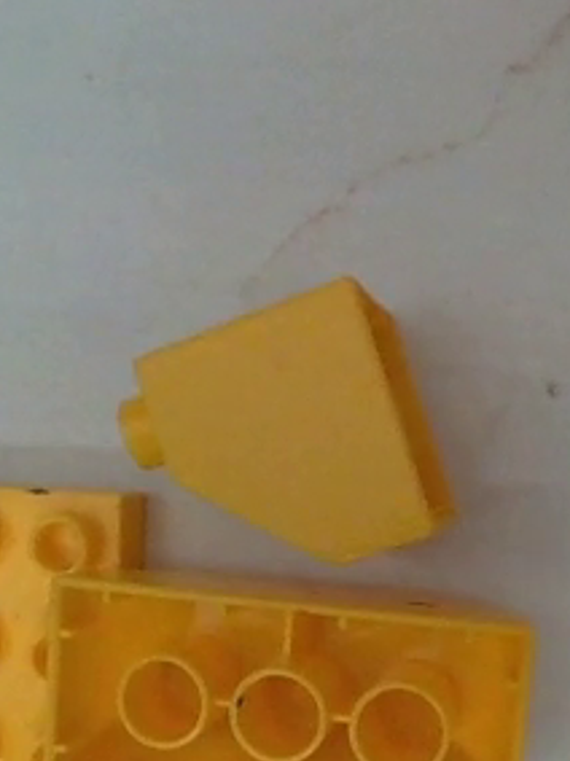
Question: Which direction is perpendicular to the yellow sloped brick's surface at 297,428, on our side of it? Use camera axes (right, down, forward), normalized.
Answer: (-0.24, -0.06, -0.97)

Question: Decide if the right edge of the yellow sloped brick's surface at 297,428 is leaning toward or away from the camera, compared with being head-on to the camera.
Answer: toward

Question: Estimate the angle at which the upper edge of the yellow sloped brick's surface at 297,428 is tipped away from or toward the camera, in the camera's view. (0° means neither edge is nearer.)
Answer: away by 1°

